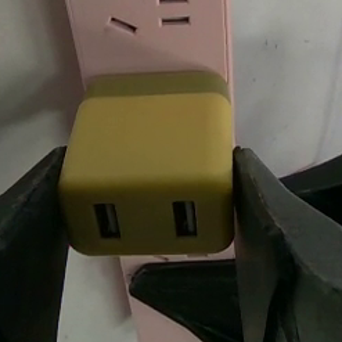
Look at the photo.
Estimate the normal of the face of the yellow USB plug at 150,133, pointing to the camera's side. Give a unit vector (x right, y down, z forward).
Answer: (-0.06, -0.67, -0.74)
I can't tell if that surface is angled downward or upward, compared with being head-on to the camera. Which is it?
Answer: upward
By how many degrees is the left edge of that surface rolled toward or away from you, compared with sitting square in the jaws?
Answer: 3° away from me
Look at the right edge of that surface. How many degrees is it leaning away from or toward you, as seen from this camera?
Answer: 7° toward me
